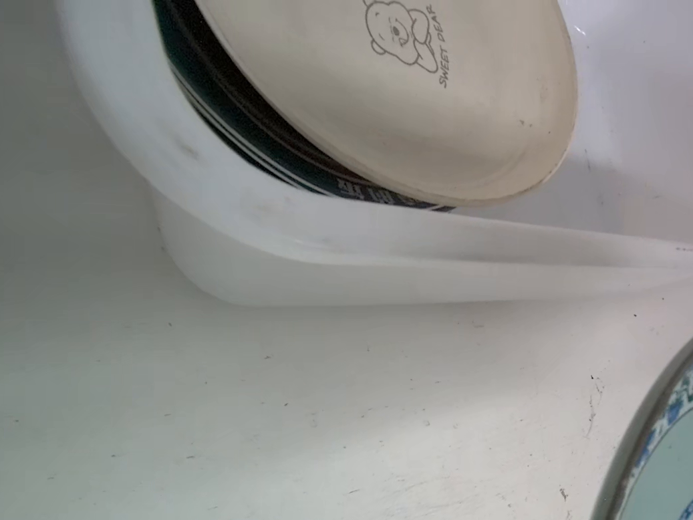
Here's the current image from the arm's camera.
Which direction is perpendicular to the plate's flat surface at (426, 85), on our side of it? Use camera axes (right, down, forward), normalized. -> [0.21, -0.37, -0.91]
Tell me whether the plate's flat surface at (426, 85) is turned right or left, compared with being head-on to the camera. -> right
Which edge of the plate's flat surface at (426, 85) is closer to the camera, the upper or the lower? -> the lower edge
